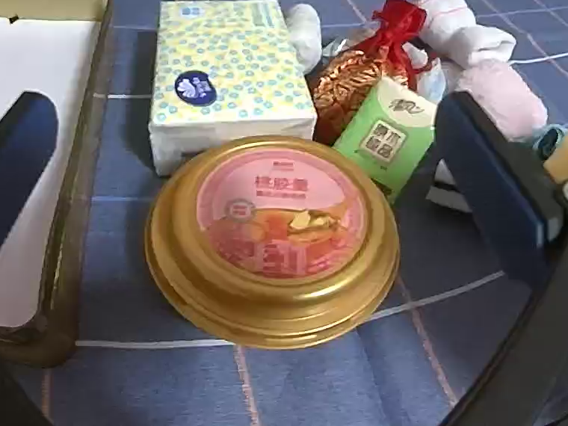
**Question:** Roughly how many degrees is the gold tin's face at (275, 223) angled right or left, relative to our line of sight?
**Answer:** 9° right

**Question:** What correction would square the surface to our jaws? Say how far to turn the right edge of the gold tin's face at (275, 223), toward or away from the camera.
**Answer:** Turn it 4° toward the camera

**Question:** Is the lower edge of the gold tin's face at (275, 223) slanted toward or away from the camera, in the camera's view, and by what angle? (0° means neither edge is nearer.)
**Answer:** 34° toward

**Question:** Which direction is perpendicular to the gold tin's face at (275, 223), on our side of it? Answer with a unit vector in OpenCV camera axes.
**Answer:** x=0.14, y=-0.57, z=-0.81

